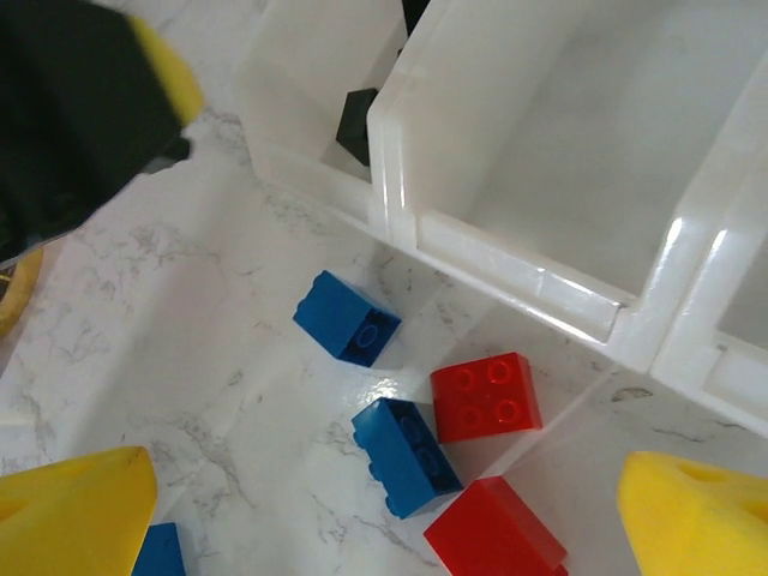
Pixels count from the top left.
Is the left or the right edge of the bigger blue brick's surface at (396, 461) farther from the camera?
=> Left.
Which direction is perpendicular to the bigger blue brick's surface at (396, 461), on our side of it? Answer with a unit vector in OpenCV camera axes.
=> x=-0.49, y=-0.29, z=-0.82
